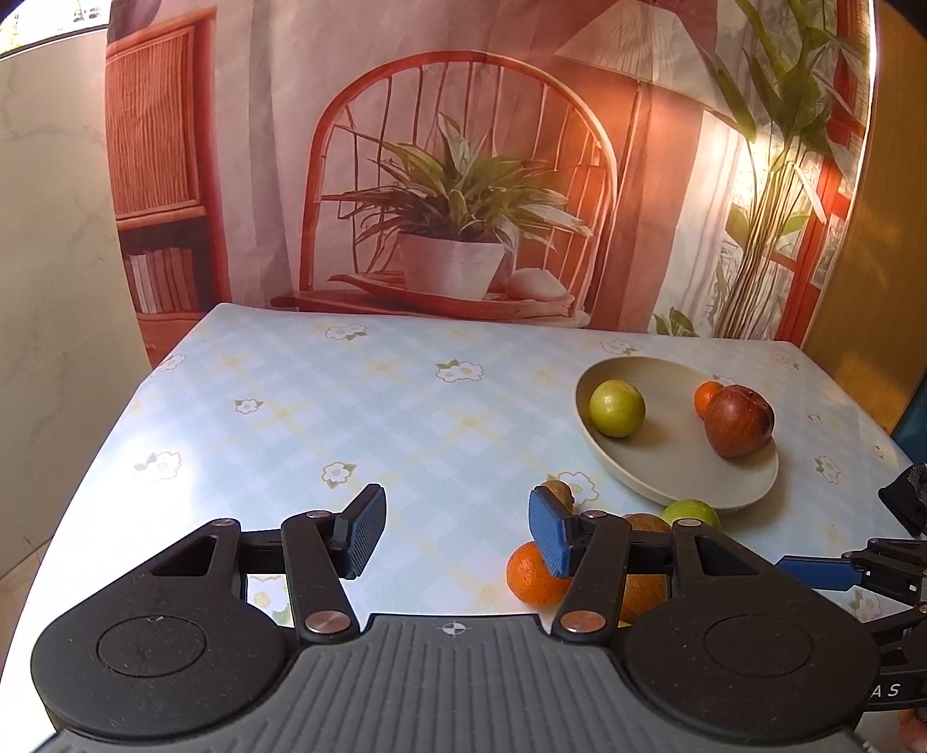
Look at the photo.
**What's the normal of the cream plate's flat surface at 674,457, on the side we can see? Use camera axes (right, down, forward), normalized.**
[0.08, -0.81, -0.58]

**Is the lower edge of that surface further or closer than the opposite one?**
closer

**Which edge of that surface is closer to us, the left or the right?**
left

